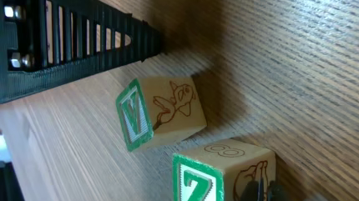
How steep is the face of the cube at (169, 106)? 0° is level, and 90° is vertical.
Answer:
88 degrees
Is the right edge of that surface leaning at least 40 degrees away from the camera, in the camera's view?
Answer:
no
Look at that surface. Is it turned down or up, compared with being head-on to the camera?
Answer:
up
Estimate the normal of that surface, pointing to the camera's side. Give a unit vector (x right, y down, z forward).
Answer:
x=0.47, y=-0.34, z=-0.81
